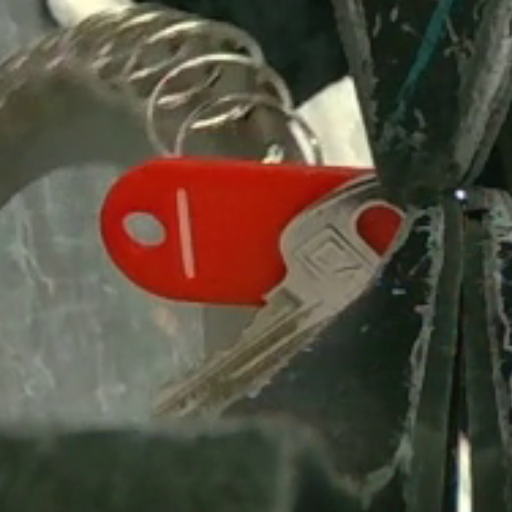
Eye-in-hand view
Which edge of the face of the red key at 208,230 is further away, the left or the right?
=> the left edge
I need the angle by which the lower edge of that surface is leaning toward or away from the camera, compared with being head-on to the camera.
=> away from the camera by 22 deg
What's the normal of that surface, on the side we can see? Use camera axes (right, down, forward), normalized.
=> (-0.23, 0.39, -0.89)
